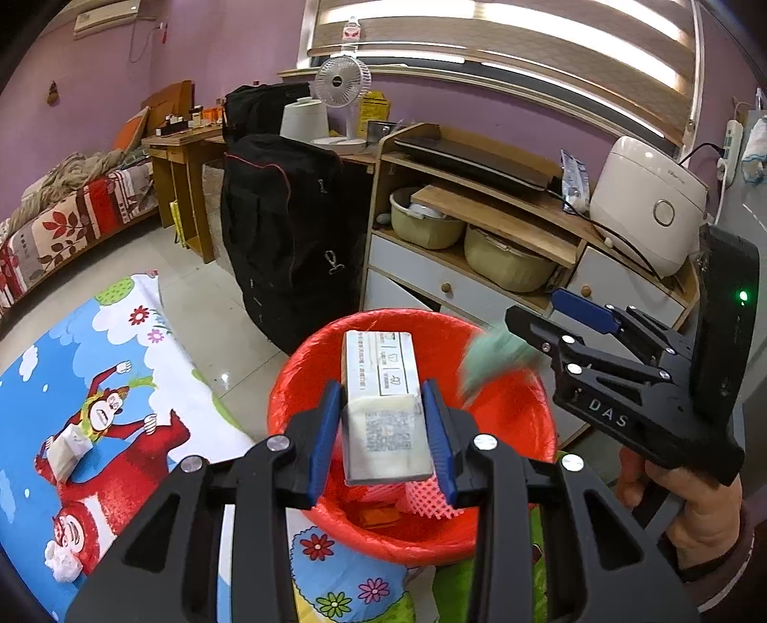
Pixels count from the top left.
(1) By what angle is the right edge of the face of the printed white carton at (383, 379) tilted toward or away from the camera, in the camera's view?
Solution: 6 degrees away
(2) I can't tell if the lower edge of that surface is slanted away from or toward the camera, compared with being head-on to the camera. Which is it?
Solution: toward
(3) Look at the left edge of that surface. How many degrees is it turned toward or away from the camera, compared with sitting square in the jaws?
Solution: 4 degrees toward
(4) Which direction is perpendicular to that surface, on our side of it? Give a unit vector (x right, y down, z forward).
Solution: [0.09, -0.69, -0.72]
